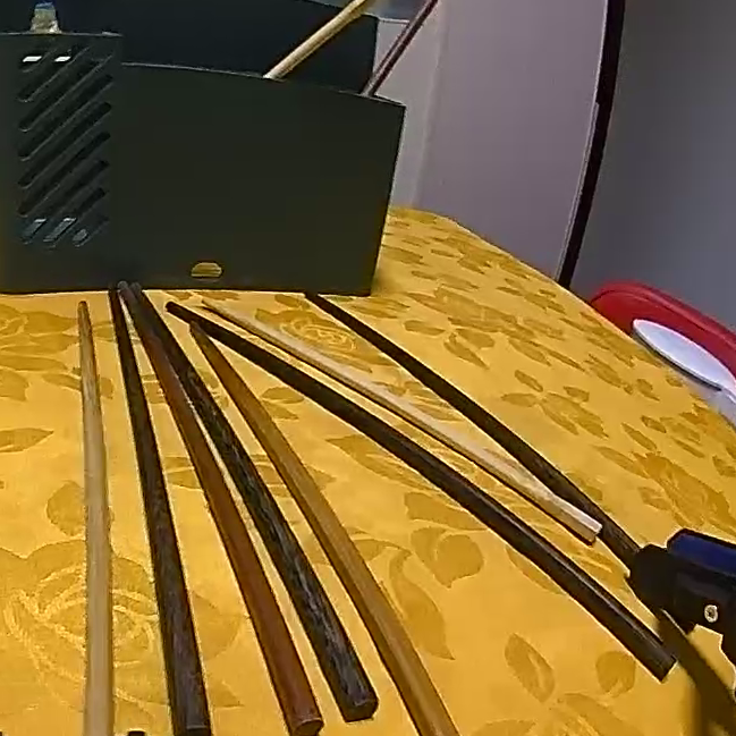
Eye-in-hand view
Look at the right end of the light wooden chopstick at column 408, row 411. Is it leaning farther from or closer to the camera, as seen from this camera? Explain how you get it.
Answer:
Ends: right column 596, row 538; left column 206, row 304
Axis, left to right (right, down, forward): x=0.80, y=0.41, z=-0.43
Result: closer to the camera
